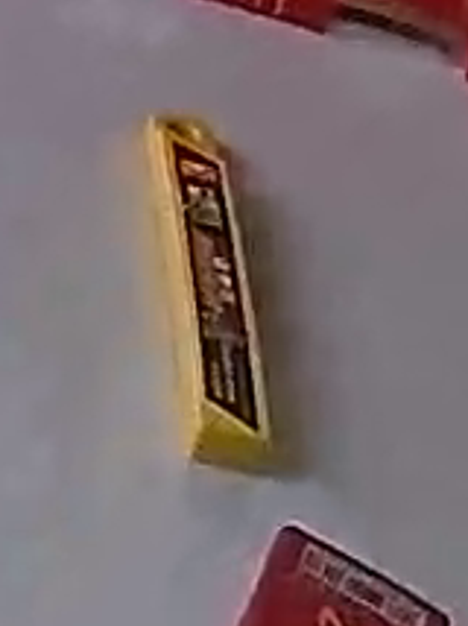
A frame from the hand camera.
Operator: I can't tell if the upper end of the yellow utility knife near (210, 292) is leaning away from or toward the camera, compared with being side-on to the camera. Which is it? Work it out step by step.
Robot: Ends: upper (181, 114); lower (231, 471)
Axis, lower to upper (right, down, forward): (-0.07, -0.62, 0.78)
Result: away from the camera
